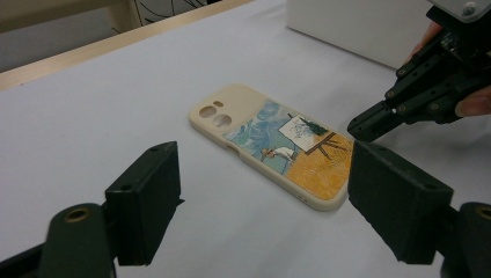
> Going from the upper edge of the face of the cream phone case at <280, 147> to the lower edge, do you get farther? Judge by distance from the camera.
No
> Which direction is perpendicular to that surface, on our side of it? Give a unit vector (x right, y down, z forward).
[-0.01, -0.67, -0.74]
